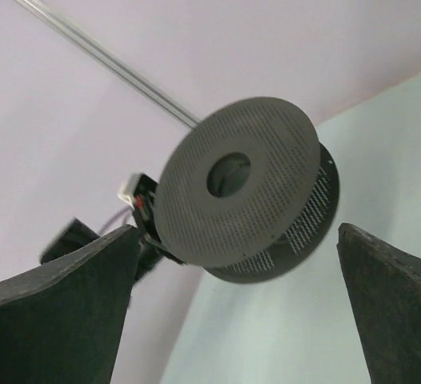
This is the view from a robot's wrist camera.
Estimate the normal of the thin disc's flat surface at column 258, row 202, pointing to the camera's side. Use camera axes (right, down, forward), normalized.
x=-0.57, y=-0.42, z=-0.71
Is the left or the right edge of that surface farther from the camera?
The left edge.
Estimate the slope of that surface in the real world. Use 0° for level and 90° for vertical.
25°.
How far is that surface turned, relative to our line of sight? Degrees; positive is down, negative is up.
-26
